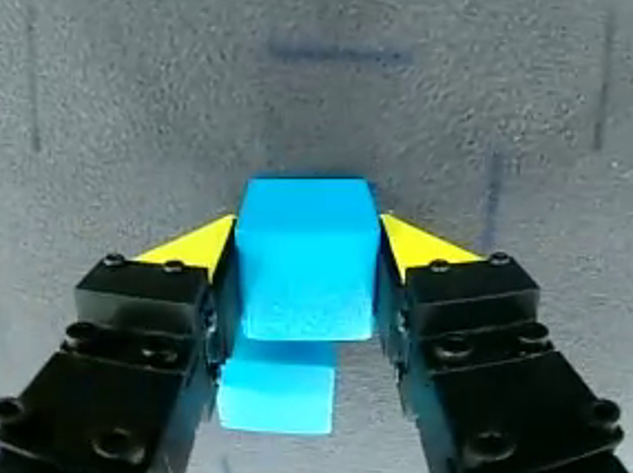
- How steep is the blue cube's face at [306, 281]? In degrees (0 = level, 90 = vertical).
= 5°.
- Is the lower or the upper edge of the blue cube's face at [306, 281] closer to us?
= Upper.
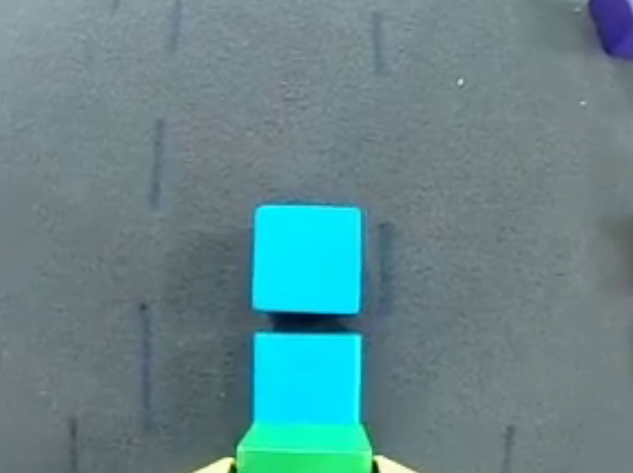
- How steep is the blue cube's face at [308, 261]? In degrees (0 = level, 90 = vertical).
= 1°.
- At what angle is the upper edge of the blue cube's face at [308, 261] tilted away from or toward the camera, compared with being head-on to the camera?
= Away by 8°.
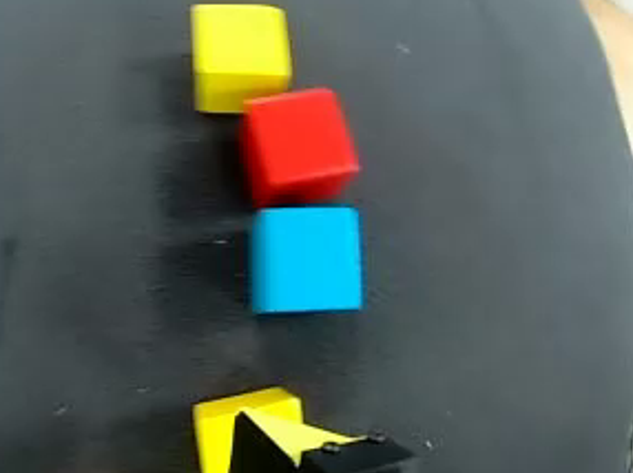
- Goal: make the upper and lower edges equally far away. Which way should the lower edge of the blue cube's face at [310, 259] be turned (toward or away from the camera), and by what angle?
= Turn it away from the camera by 9°.
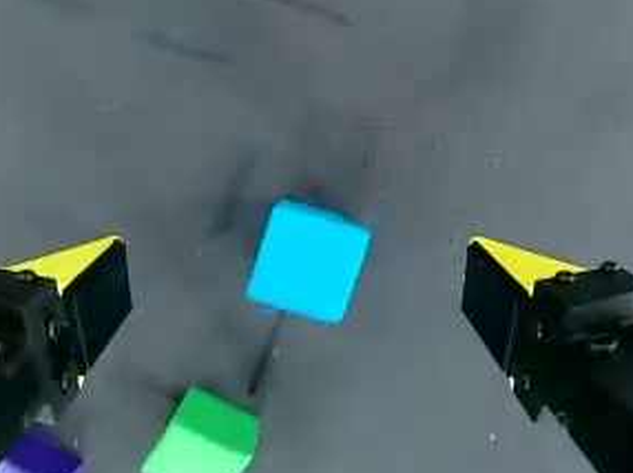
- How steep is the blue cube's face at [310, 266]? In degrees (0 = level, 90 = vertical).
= 2°.
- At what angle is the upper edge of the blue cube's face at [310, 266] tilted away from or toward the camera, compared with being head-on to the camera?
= Toward by 11°.
